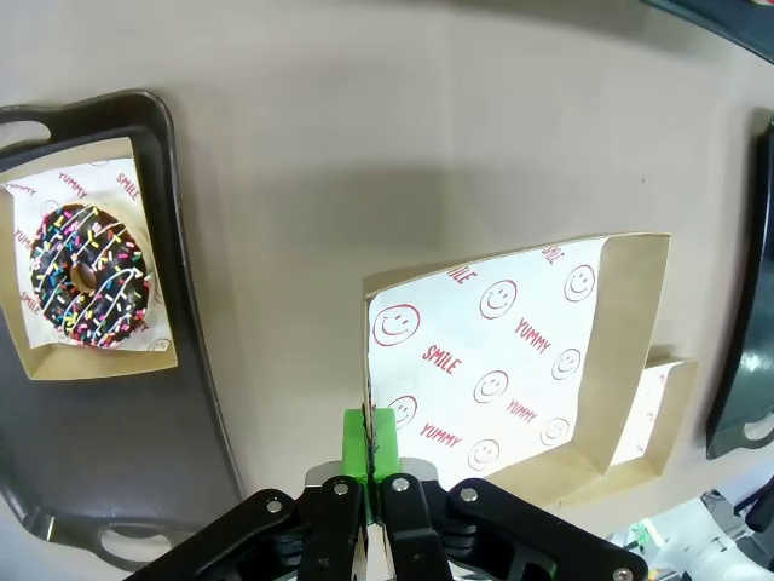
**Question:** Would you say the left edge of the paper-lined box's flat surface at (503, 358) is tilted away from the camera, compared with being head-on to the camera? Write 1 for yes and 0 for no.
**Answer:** 0

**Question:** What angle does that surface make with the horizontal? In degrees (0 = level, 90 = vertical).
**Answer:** 14 degrees.

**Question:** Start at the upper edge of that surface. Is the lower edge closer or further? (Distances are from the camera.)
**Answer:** Further.

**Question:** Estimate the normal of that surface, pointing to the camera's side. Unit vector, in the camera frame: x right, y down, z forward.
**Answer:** x=0.36, y=0.37, z=-0.85

